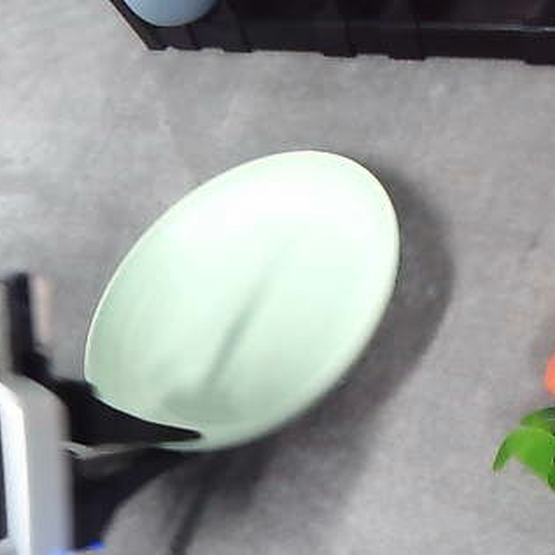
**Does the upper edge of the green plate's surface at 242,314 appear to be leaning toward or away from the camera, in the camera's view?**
Away.

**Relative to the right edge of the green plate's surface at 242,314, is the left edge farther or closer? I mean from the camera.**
Farther.

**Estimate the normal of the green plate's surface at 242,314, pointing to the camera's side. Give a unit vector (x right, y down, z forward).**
[-0.46, -0.48, -0.75]

